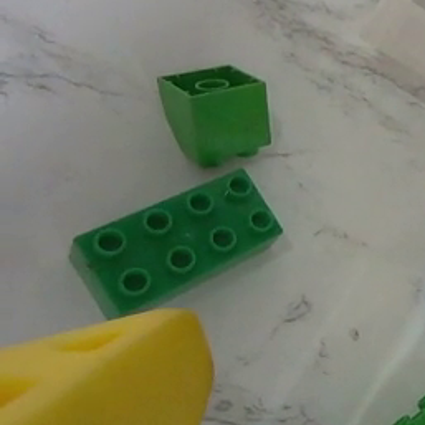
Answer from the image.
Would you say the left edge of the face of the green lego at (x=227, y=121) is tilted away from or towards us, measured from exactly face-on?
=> towards us
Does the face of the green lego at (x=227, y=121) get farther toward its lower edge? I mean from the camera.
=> yes
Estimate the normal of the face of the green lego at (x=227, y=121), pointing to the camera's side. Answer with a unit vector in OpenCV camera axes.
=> (0.43, 0.40, -0.81)
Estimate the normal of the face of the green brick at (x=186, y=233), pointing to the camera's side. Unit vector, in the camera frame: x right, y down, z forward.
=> (0.21, -0.37, -0.91)
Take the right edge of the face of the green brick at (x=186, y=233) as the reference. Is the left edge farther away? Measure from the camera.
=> no
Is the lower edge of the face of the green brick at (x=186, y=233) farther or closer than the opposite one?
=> closer
